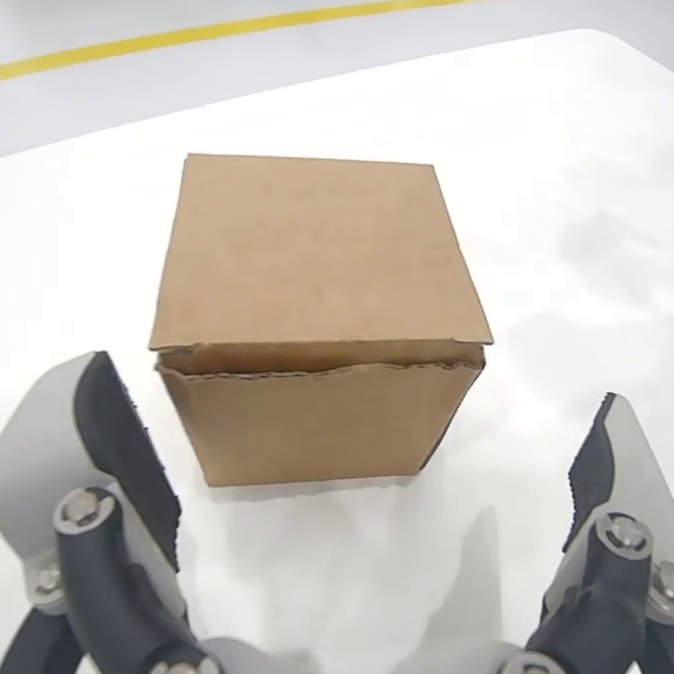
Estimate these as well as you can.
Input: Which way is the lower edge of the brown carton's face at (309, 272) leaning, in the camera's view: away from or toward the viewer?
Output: Toward.
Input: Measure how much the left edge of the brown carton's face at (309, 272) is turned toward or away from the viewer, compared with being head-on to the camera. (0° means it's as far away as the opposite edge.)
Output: 5 degrees toward.
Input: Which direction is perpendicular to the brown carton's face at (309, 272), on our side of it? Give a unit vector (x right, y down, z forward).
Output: x=0.10, y=-0.63, z=-0.77
